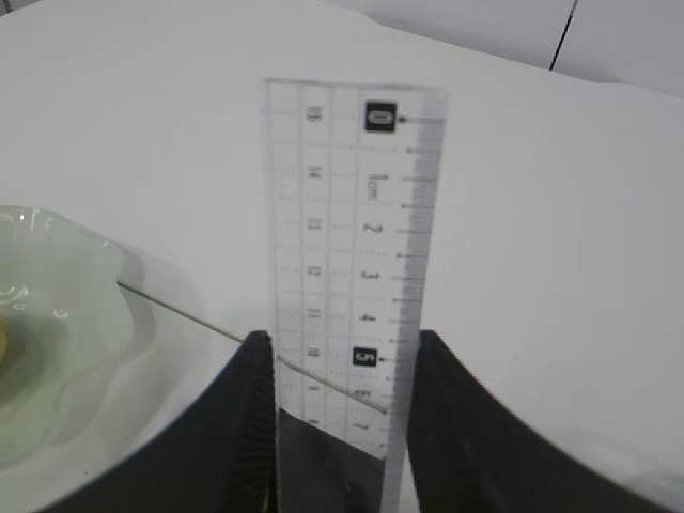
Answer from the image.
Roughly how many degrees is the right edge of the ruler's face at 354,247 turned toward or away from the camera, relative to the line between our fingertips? 10 deg toward
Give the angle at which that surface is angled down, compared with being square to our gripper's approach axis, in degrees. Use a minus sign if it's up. 3
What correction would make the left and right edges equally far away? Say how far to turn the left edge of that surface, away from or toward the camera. Turn it 9 deg toward the camera
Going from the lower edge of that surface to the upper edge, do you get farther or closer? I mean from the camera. Closer
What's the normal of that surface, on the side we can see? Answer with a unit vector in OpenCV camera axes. x=-0.16, y=0.48, z=-0.86
